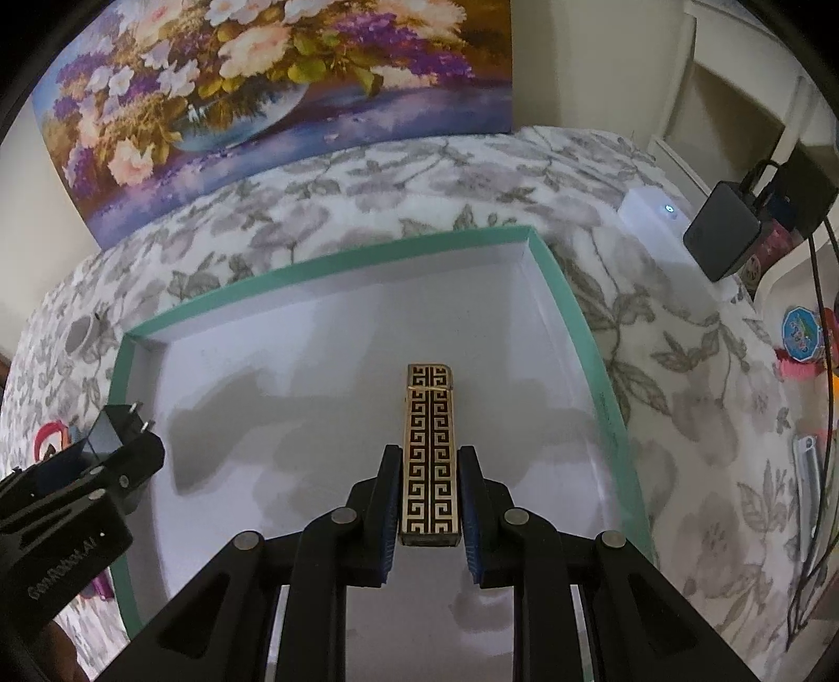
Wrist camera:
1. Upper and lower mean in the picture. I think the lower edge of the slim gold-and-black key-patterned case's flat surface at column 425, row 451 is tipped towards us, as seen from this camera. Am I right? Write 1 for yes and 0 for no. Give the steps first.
Normal (right, down, forward): x=-0.05, y=-0.82, z=-0.56
Result: 1
